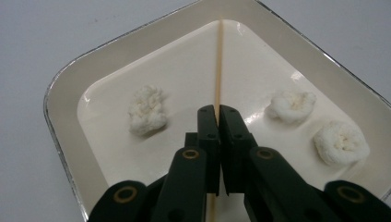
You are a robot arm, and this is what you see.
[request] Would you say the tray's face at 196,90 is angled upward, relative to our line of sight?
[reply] Yes
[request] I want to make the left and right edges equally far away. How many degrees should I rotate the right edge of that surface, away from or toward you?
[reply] Turn it 1° away from me
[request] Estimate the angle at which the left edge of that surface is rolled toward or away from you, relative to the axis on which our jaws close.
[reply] 1° away from me
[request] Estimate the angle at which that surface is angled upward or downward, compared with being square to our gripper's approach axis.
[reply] 43° upward
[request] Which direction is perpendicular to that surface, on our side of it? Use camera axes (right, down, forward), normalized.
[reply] x=-0.02, y=-0.43, z=-0.90
